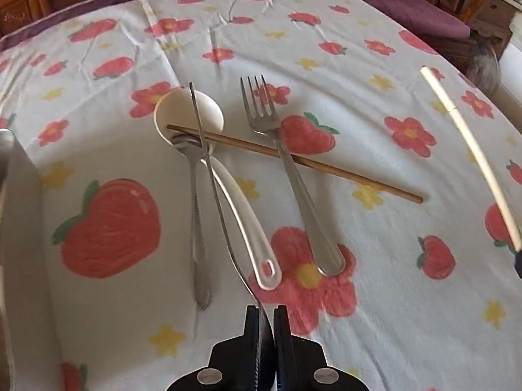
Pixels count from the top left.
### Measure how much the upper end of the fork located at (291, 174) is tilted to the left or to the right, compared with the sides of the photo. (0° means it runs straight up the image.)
25 degrees left

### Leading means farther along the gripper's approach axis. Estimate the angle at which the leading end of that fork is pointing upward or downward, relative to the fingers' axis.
48 degrees up

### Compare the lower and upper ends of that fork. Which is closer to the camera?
lower

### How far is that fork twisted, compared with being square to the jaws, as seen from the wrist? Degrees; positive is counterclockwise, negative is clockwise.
23

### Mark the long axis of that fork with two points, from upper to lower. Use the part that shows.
(244, 76) and (335, 275)

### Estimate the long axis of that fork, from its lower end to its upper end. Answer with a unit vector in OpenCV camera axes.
x=-0.29, y=-0.79, z=0.54

